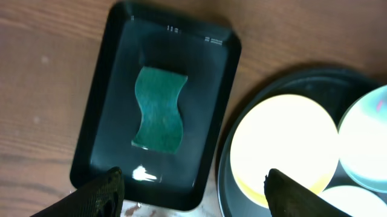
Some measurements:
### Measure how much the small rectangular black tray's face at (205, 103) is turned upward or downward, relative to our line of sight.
down by 1 deg

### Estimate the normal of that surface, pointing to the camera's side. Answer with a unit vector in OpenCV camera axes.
x=0.10, y=0.05, z=-0.99

